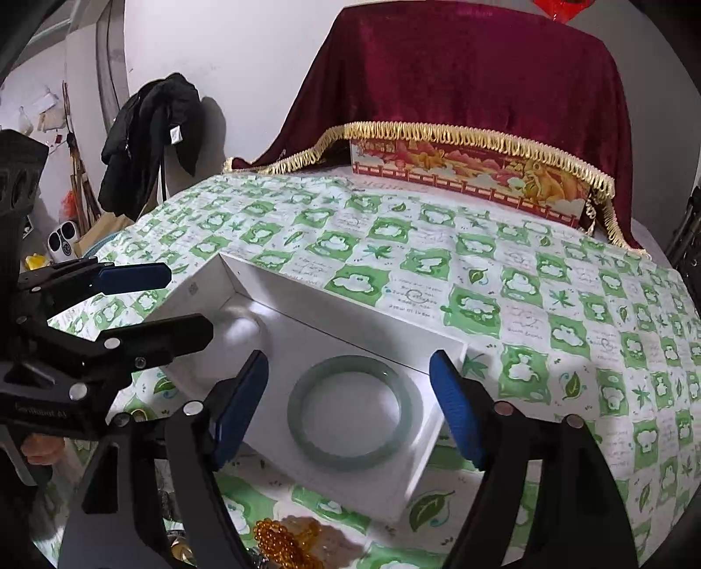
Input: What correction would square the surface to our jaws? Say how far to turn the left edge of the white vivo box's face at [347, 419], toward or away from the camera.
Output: Turn it toward the camera by 5°.
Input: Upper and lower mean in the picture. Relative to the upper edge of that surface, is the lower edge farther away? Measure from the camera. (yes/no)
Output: No.
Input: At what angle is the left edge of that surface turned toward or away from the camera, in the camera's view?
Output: Away from the camera by 5°.
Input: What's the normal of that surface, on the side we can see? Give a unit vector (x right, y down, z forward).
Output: (-0.07, -0.71, -0.70)
